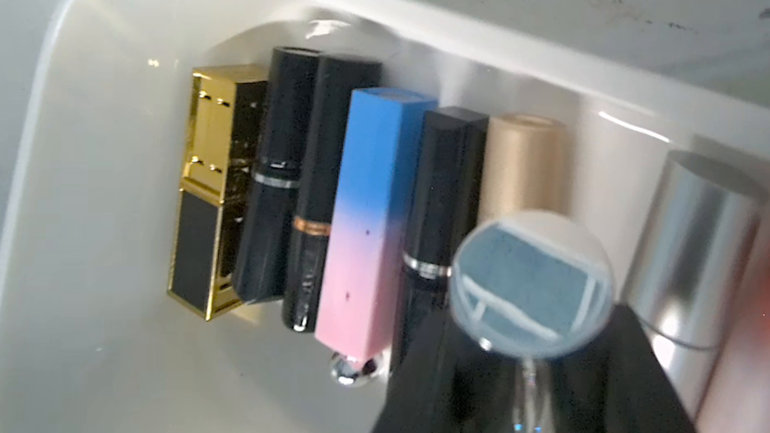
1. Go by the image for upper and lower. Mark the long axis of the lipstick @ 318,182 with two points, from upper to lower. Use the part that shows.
340,52 and 293,331
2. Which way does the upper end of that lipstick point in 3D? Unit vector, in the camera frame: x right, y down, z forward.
x=0.14, y=-0.92, z=-0.36
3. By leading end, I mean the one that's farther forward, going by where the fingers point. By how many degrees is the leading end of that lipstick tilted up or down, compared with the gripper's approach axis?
Up by 64 degrees
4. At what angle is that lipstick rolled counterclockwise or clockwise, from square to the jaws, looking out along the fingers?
Clockwise by 11 degrees
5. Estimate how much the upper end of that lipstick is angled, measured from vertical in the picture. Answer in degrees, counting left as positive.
-10
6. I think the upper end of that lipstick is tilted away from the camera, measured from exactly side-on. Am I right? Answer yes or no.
No
